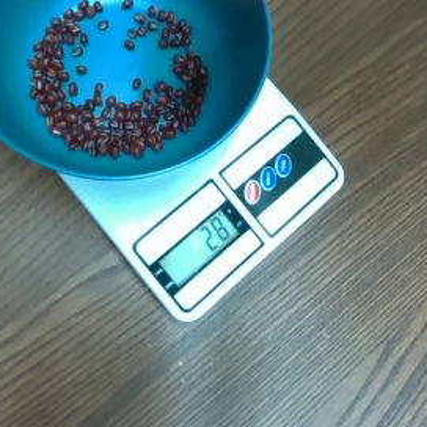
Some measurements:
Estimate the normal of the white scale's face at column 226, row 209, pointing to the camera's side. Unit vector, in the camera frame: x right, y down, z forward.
(0.21, -0.06, -0.98)

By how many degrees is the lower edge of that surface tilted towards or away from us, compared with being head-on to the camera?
4 degrees towards

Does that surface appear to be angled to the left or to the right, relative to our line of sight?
Right

